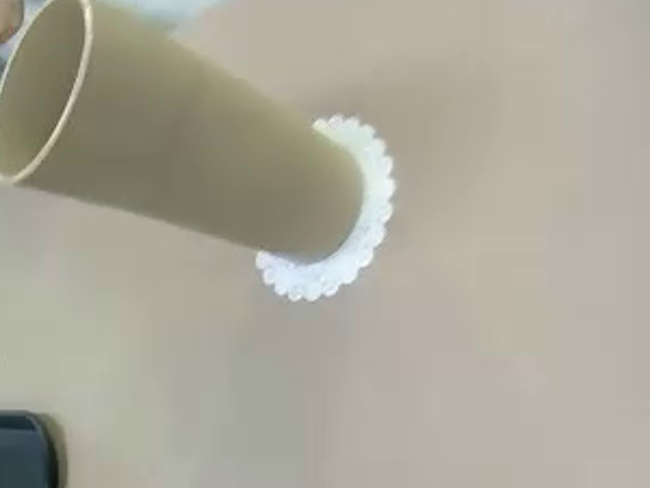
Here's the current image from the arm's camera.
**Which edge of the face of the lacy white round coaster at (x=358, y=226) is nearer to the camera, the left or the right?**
Right.

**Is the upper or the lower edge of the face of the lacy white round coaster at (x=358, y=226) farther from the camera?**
Upper.

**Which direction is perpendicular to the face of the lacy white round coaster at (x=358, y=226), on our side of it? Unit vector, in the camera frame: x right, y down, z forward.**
(-0.67, -0.30, -0.68)

